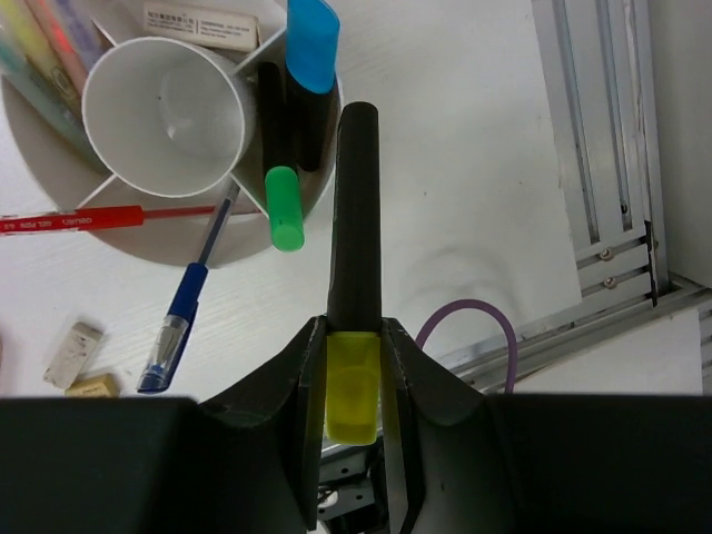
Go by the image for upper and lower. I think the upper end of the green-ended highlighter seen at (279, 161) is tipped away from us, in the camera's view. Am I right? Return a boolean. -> True
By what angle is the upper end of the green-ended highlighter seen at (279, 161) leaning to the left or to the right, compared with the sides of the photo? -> 6 deg to the left.
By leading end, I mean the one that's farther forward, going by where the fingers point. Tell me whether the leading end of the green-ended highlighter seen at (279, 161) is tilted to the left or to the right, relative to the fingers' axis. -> To the left.
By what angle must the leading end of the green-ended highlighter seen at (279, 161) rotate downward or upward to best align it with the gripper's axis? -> Turn it 16 deg downward.
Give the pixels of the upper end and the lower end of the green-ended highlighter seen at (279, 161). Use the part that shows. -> (268, 62) and (288, 251)
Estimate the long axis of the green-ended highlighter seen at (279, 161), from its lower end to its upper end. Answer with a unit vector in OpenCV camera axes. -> (-0.16, -0.90, 0.41)
